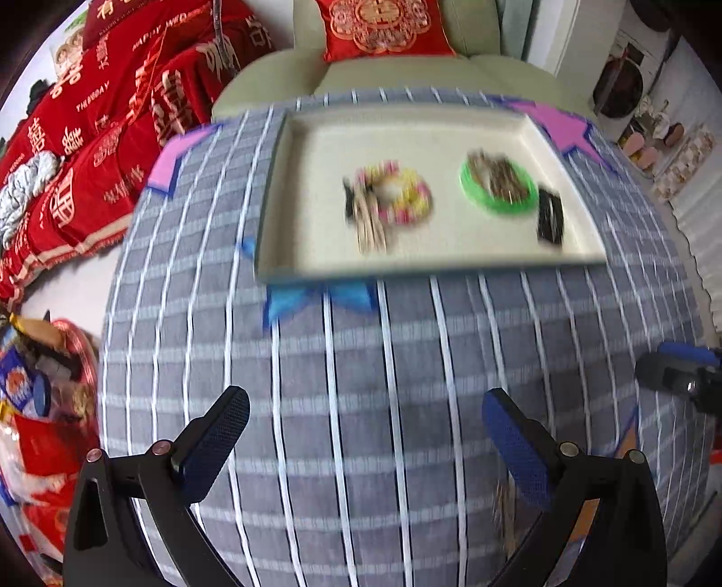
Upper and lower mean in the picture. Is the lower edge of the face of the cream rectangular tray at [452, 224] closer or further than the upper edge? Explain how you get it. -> Normal (right, down, forward): (-0.05, -0.38, -0.92)
Result: Closer
